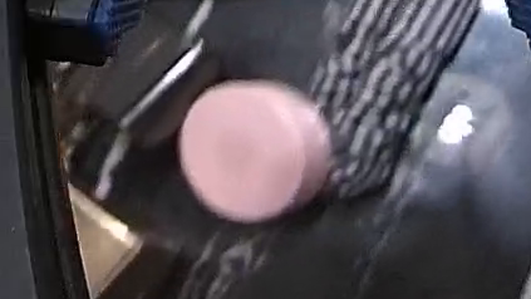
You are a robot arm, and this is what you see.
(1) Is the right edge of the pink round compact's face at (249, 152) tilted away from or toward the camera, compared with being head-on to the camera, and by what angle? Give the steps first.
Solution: Normal (right, down, forward): (-0.55, 0.07, -0.83)
Result: 35° toward the camera
